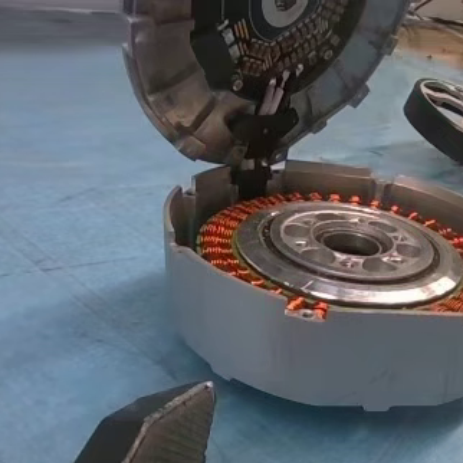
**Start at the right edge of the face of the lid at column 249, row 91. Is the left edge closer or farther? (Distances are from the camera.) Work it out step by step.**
Normal (right, down, forward): [0.62, 0.44, -0.65]
Result: Closer

